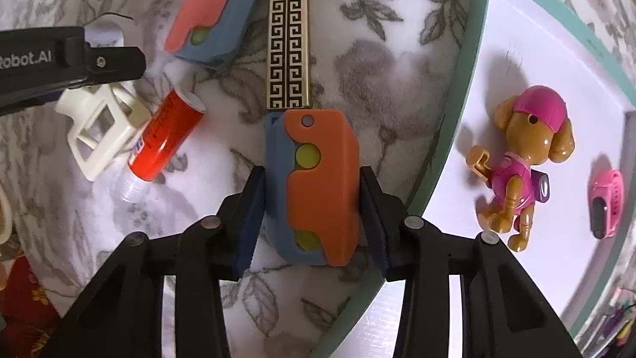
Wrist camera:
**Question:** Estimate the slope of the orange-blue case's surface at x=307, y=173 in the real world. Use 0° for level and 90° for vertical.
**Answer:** 5°

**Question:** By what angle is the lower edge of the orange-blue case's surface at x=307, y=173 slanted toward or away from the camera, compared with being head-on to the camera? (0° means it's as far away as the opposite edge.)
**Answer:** 3° away

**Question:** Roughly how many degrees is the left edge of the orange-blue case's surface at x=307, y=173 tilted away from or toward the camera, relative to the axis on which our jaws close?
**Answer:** 8° away

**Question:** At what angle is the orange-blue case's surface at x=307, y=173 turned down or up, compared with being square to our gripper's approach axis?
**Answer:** 27° up

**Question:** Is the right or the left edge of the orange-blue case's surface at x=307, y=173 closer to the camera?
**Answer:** right

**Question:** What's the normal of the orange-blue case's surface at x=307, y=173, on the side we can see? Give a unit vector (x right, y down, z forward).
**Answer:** [-0.10, 0.07, -0.99]

